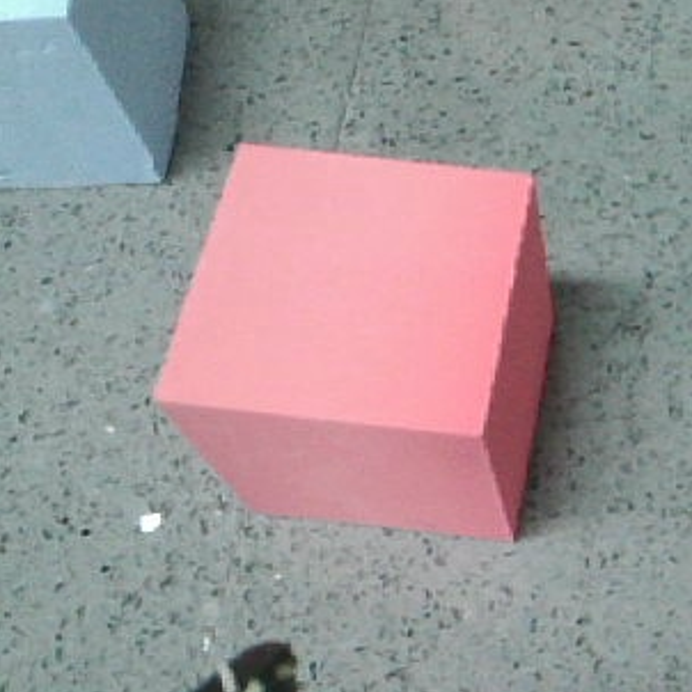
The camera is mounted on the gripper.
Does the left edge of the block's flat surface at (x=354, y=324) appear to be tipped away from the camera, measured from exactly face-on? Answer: Yes.
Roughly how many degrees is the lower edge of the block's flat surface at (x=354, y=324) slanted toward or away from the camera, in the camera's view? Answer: 31° toward.
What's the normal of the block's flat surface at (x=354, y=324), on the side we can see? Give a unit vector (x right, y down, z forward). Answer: x=-0.22, y=-0.49, z=-0.84
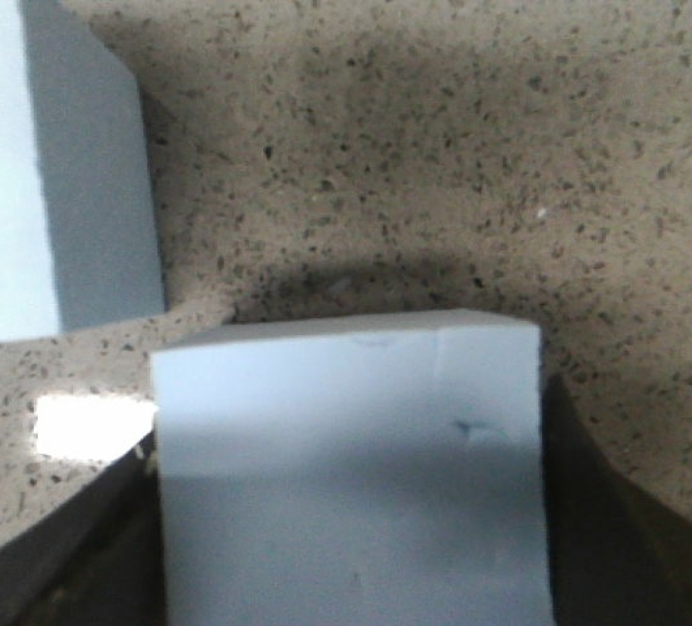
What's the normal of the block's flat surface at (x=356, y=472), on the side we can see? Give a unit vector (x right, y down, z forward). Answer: x=0.01, y=0.03, z=-1.00
